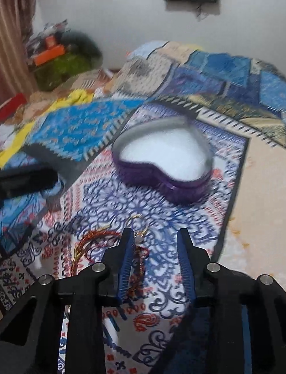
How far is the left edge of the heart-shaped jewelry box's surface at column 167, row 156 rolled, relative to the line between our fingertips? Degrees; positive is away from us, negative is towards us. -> -4
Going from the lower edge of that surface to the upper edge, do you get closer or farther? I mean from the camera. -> farther
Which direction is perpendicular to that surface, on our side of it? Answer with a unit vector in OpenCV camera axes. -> (0.02, -0.55, -0.83)
